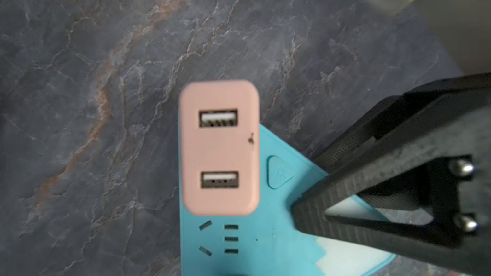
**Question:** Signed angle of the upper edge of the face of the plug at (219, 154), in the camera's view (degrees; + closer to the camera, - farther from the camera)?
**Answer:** -5

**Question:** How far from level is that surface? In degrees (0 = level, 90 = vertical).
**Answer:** 12°

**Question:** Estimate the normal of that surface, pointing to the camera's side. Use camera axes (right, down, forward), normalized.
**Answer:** (0.03, -0.16, -0.99)

